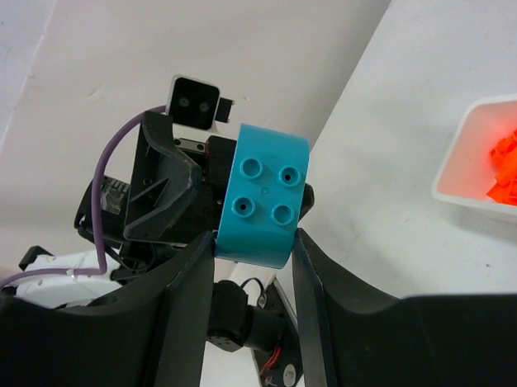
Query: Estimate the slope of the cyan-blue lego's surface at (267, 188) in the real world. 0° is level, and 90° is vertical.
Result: 73 degrees
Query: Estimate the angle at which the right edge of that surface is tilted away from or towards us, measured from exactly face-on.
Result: away from us by 8 degrees
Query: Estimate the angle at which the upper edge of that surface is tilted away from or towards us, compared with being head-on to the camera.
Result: away from us by 12 degrees
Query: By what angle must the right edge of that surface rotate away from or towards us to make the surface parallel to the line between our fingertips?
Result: turn it towards us by 8 degrees
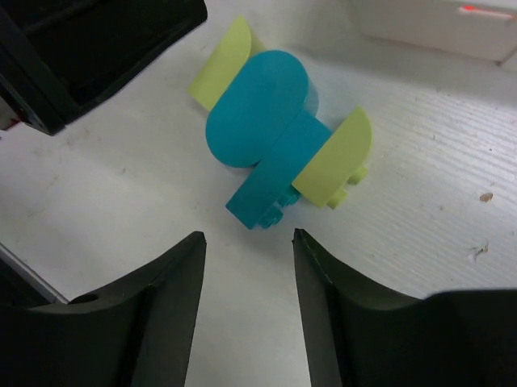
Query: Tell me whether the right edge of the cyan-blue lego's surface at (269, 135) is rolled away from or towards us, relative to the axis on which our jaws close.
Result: towards us
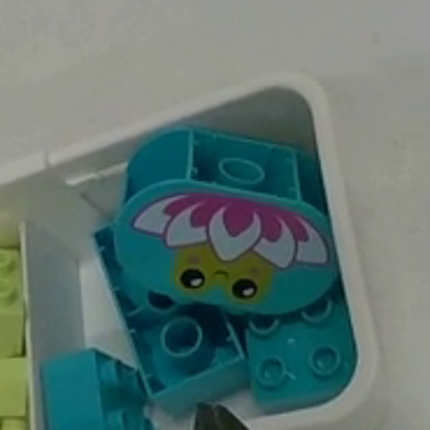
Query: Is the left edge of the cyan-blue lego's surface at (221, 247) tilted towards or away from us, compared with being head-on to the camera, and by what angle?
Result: away from us by 1 degree
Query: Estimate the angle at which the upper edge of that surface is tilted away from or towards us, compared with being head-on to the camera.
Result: towards us by 32 degrees
